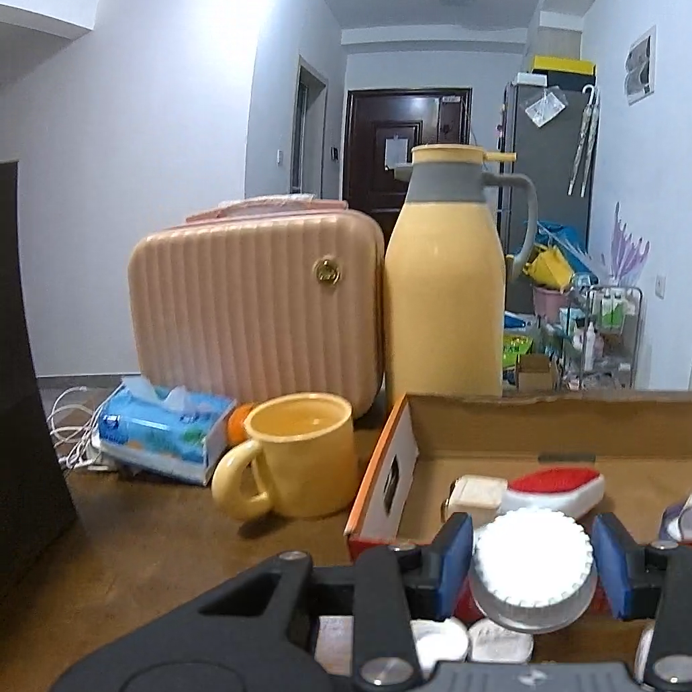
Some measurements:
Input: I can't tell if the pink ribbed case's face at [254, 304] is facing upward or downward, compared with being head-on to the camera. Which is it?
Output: Down.
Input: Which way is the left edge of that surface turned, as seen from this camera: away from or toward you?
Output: Away.
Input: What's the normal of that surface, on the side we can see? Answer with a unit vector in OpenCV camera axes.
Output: (-0.16, 0.27, -0.95)
